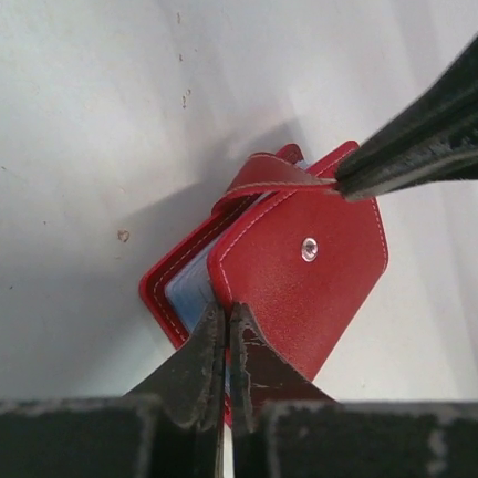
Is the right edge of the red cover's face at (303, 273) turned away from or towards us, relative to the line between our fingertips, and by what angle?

Away from us by 45 degrees.

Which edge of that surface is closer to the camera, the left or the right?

The left edge.

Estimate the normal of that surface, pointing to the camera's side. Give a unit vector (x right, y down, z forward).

(0.72, -0.01, -0.70)

